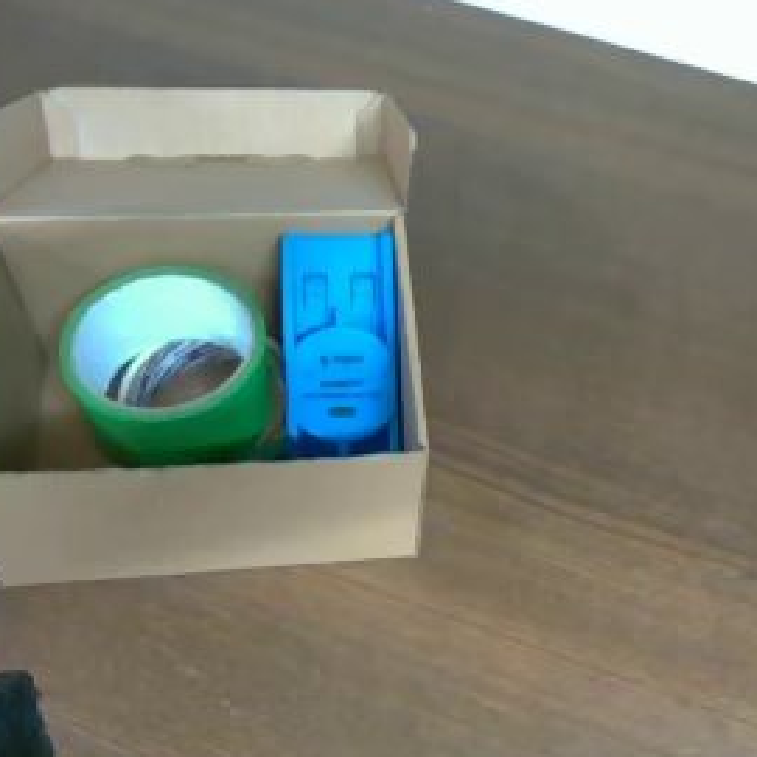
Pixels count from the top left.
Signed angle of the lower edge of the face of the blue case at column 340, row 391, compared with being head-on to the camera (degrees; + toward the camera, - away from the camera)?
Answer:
1
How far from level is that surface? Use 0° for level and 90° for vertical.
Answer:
35 deg
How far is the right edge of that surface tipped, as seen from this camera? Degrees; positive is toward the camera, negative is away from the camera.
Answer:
0
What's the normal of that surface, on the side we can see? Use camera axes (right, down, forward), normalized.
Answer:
[0.04, -0.03, -1.00]
